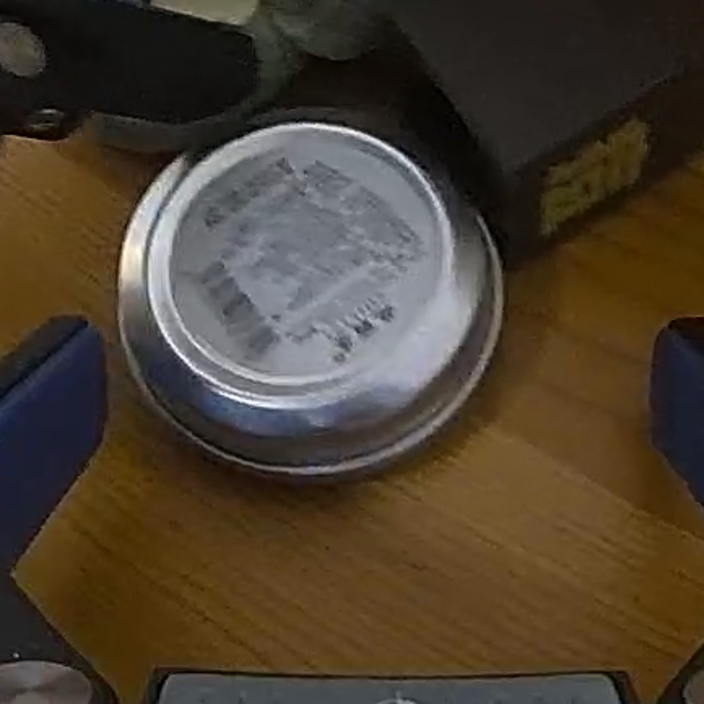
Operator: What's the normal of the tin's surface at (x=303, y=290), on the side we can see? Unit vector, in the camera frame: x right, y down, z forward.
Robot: x=-0.13, y=-0.34, z=-0.93
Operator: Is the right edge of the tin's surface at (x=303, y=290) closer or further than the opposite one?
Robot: closer
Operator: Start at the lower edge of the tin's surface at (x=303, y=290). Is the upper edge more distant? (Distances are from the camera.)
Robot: yes
